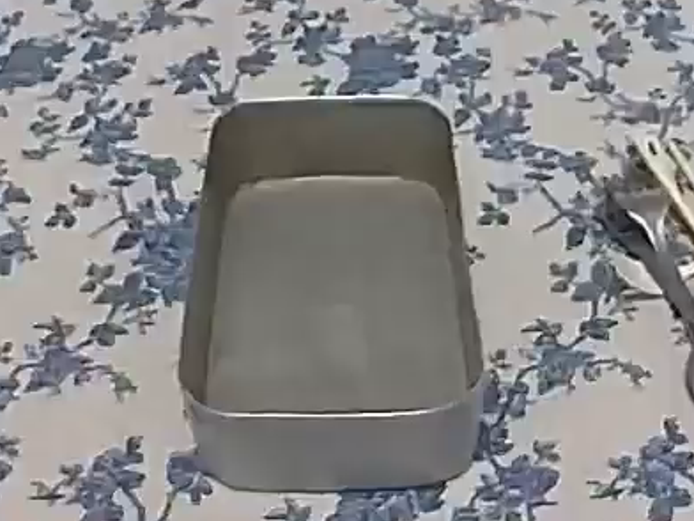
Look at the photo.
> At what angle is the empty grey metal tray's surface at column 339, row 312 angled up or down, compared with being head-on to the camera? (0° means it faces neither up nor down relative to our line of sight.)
Up by 42°.
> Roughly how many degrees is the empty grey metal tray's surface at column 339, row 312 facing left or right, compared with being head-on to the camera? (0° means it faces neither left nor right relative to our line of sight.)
Left by 2°.
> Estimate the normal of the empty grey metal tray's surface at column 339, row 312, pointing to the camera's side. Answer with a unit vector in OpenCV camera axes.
x=-0.03, y=-0.70, z=-0.71
